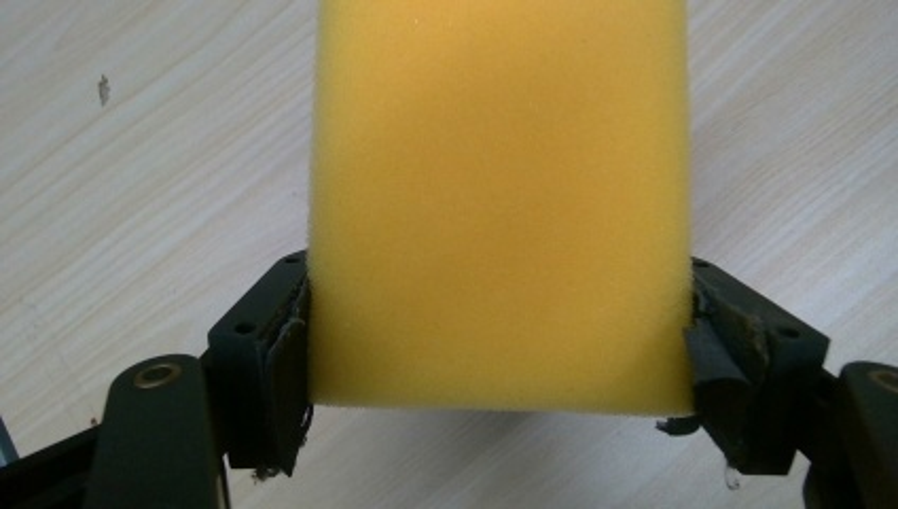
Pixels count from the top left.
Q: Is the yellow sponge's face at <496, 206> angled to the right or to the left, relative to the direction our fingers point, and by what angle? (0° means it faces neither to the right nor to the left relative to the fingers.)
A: 2 deg left
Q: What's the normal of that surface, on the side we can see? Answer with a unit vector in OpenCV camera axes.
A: x=-0.03, y=-0.06, z=-1.00
